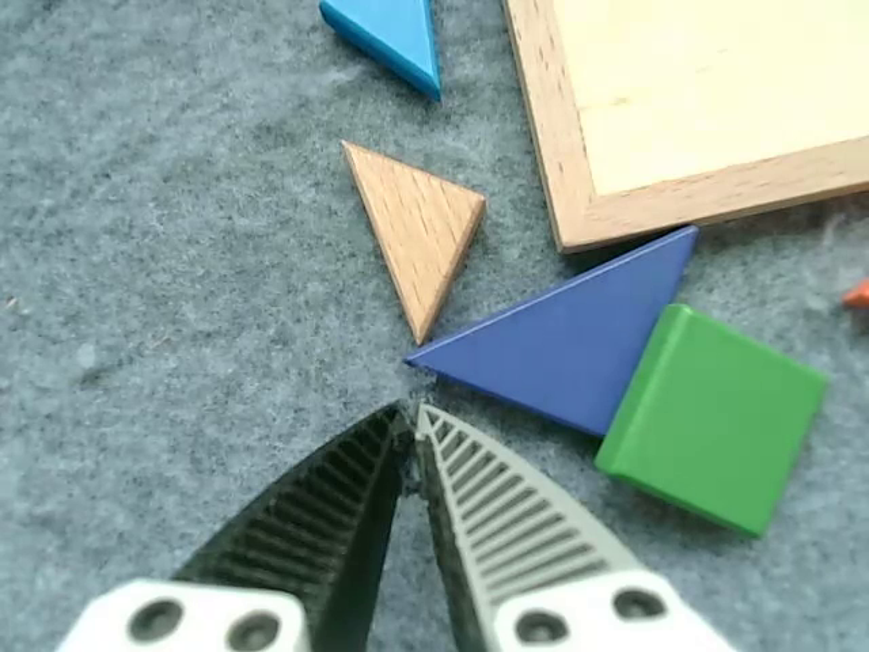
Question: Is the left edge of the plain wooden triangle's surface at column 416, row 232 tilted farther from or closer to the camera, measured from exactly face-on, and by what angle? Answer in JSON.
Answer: {"direction": "farther", "degrees": 4}

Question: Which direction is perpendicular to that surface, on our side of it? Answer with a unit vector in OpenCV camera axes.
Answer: (-0.04, -0.05, -1.00)

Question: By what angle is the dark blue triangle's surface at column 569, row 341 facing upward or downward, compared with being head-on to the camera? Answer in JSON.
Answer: {"direction": "up", "degrees": 3}

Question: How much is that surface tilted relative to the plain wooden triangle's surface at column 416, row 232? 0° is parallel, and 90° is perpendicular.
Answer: 2 degrees

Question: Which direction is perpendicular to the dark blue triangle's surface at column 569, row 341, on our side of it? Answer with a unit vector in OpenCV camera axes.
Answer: (-0.08, -0.08, -0.99)

